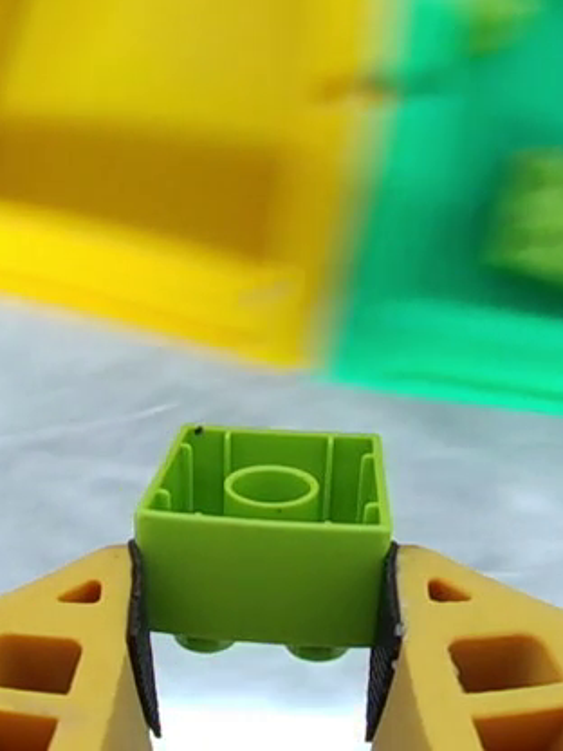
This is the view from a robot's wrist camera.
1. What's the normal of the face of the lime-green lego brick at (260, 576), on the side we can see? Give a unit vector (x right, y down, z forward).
[-0.04, 0.32, -0.95]
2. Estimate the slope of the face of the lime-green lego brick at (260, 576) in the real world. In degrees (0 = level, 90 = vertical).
15°
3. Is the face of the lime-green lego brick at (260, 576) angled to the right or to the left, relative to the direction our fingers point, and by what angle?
left by 4°
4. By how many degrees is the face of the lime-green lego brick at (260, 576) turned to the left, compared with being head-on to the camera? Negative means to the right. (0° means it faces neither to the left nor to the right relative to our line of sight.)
5
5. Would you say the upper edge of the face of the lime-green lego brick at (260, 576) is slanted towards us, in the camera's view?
yes
